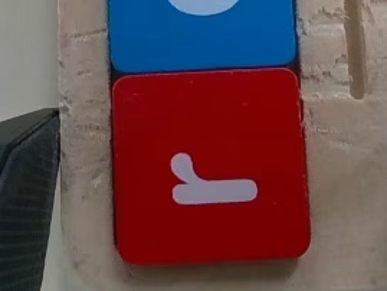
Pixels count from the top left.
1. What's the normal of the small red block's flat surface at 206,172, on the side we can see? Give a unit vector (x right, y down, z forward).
x=-0.02, y=-0.03, z=-1.00
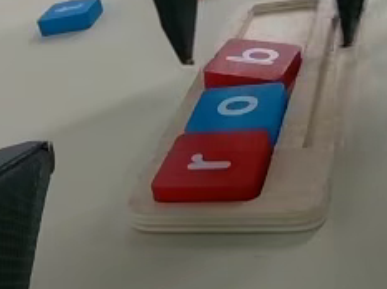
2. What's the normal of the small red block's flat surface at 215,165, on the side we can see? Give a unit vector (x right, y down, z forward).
x=-0.22, y=-0.82, z=-0.53
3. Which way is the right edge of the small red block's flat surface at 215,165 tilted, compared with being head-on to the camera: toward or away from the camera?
toward the camera
